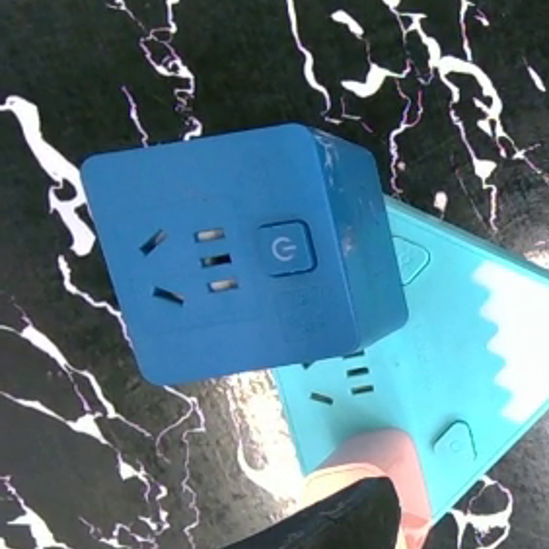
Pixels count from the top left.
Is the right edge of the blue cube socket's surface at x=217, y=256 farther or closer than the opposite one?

Closer

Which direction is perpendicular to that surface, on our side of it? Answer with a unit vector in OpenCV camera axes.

x=-0.35, y=0.07, z=-0.94

